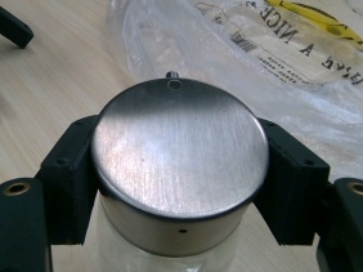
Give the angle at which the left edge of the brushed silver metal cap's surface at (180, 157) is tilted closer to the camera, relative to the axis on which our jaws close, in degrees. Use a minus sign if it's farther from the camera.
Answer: 1
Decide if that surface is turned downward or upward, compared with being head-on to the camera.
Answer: Up
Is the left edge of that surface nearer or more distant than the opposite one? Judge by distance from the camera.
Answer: Nearer
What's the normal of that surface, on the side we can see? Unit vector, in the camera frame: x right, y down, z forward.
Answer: [0.12, -0.59, -0.80]
